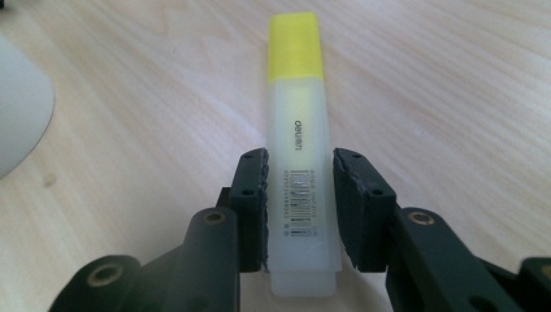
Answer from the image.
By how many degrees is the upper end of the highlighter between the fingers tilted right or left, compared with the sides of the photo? 2 degrees left
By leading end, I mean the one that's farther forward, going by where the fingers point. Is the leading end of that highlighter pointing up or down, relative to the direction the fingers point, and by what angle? 49 degrees up
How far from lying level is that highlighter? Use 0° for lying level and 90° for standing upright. 3 degrees
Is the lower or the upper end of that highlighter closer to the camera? Lower
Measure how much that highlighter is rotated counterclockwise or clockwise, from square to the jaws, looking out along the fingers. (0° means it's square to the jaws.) 0 degrees
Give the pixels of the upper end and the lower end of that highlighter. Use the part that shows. (x=296, y=13) and (x=305, y=296)
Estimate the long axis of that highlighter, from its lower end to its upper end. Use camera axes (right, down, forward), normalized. (0.01, -0.92, 0.39)
